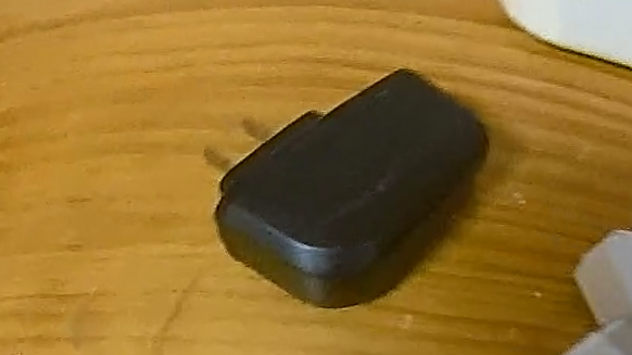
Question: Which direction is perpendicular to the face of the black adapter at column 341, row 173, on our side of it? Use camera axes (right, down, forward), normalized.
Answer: [-0.05, -0.63, -0.78]

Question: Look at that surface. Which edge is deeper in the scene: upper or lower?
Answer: upper

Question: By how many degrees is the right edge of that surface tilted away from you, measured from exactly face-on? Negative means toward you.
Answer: -1

